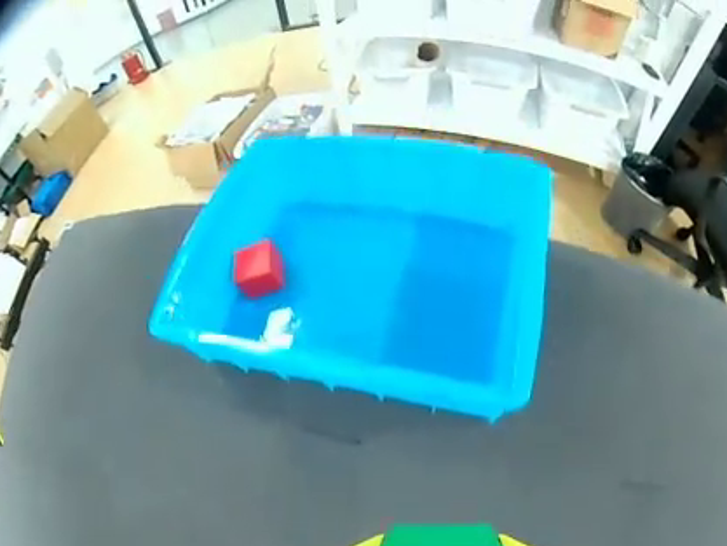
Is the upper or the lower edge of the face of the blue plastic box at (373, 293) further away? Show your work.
Normal (right, down, forward): x=-0.17, y=-0.53, z=-0.83
Result: Upper.
